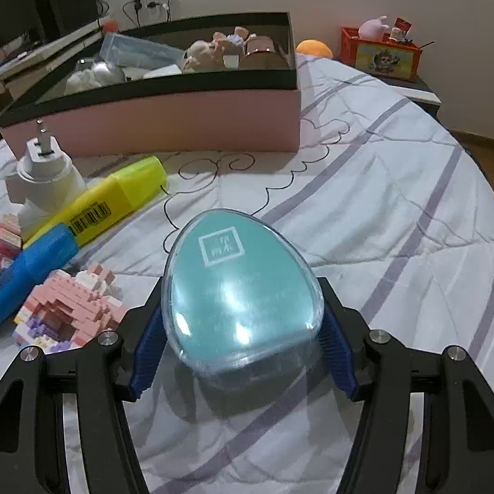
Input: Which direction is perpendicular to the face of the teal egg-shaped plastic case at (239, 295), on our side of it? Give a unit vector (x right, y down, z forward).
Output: [-0.03, -0.66, -0.75]
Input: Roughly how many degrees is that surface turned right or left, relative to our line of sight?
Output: Left by 3 degrees
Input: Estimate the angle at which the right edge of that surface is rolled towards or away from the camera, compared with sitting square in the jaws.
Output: Towards by 3 degrees
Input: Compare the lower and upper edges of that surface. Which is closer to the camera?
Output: Lower
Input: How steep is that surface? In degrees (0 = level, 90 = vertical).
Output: 8 degrees
